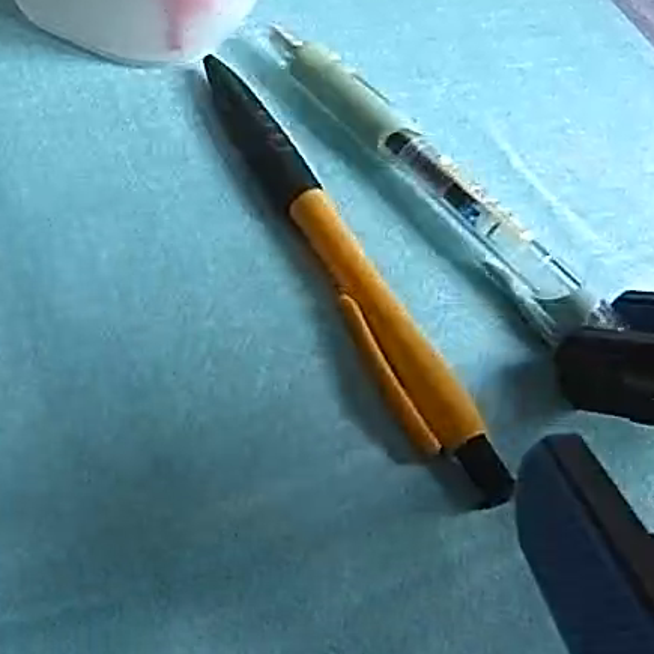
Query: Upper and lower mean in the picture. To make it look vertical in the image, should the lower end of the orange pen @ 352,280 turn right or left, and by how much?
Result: turn it left by 33 degrees
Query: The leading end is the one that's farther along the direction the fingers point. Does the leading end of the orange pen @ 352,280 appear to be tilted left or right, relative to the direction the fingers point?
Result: left
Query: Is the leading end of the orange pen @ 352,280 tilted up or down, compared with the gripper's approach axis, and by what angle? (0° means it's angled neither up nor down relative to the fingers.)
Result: up by 37 degrees
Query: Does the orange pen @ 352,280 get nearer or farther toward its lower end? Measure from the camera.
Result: nearer
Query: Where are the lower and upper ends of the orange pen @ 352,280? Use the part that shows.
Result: 494,505 and 206,57
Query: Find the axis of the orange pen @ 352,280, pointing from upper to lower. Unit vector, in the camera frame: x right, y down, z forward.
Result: [0.48, 0.78, -0.40]
